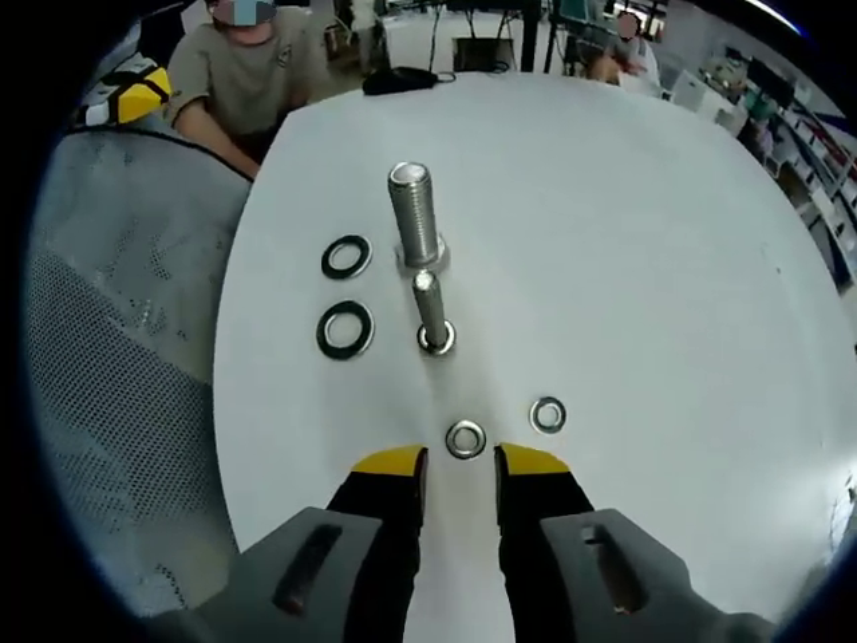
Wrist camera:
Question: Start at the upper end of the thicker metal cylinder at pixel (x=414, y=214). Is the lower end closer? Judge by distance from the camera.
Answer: no

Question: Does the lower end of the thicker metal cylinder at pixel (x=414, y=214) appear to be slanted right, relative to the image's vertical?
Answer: yes

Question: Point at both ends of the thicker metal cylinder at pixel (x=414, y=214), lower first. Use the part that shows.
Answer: (x=425, y=266) and (x=404, y=162)

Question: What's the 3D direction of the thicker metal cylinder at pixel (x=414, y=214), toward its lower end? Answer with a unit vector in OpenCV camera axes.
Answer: x=0.13, y=0.46, z=0.88

